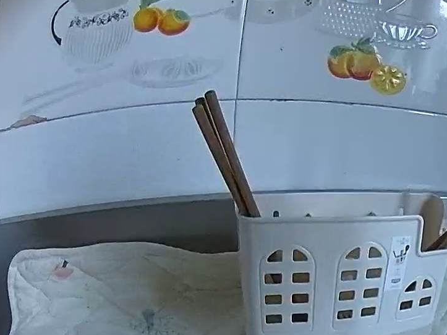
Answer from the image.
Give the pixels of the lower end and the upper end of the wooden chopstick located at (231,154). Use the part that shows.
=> (256,217) and (208,90)
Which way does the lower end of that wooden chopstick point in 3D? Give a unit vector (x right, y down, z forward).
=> (0.35, 0.80, 0.48)
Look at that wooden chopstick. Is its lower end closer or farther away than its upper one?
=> Farther away.
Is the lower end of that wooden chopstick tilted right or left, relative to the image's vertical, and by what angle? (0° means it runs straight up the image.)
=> 21° right.
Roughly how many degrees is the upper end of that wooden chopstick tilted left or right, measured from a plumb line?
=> 20° left.
